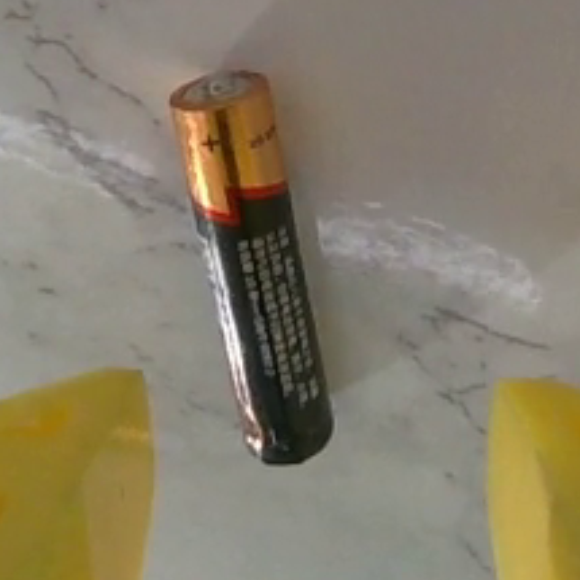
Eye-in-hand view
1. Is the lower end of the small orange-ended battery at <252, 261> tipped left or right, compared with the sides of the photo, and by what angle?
Right by 13°
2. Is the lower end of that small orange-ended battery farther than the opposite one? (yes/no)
Yes
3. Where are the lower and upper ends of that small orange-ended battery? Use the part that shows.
<298, 462> and <209, 74>
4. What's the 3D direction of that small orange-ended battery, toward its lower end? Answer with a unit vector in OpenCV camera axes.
(0.19, 0.84, 0.52)
